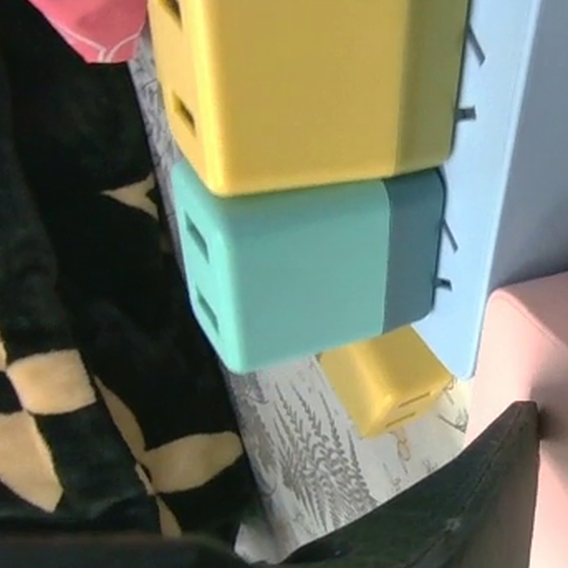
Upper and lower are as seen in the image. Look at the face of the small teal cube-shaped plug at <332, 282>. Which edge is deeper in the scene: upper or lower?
The lower edge

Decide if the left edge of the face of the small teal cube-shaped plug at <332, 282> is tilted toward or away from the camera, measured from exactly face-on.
Toward the camera

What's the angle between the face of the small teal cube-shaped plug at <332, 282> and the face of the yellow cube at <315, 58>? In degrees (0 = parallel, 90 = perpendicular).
1 deg

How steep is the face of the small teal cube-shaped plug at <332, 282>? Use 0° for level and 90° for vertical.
88 deg

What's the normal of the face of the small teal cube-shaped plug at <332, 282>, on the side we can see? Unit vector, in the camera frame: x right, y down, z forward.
[0.36, 0.54, -0.76]

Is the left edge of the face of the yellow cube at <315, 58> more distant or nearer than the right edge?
Nearer

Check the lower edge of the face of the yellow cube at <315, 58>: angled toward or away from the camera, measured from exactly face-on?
Away from the camera

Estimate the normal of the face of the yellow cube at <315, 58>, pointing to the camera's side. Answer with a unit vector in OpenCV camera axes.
[0.34, 0.56, -0.76]

